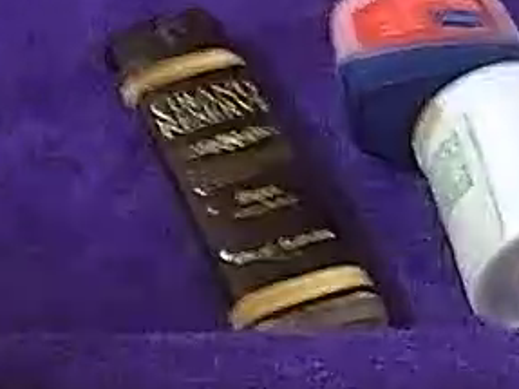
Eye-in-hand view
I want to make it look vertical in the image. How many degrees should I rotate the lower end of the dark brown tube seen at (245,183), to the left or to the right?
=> turn it to the left by 30 degrees
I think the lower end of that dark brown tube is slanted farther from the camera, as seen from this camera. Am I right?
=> no
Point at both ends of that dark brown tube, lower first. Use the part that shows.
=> (338,354) and (145,17)
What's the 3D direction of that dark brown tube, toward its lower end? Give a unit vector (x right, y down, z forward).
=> (0.38, 0.67, -0.64)
